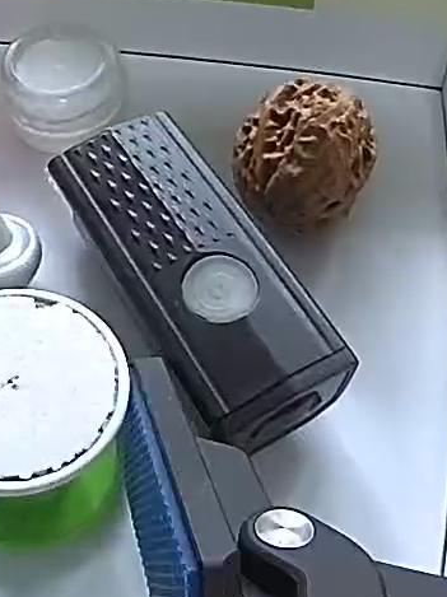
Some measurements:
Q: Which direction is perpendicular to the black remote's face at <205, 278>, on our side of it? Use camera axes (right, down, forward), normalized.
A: (0.05, -0.51, -0.86)
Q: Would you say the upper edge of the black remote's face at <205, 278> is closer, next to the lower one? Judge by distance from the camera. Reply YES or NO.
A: NO
